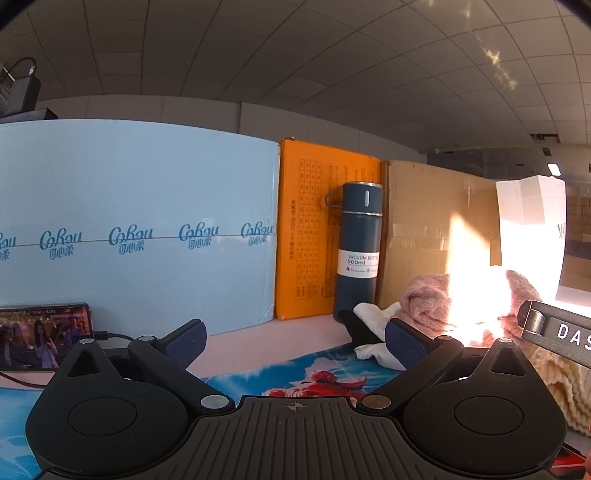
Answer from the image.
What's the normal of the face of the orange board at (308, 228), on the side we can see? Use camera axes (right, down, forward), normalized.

x=0.43, y=0.08, z=-0.90

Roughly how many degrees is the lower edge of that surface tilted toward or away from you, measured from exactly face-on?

3° away

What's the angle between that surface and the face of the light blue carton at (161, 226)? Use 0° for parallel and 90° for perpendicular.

15°

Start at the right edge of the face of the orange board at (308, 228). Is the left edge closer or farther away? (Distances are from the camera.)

closer

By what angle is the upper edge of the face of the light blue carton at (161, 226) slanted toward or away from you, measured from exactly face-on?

1° toward

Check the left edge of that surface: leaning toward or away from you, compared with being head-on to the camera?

toward

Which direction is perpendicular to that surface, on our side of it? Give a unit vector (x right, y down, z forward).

x=0.65, y=0.07, z=-0.75

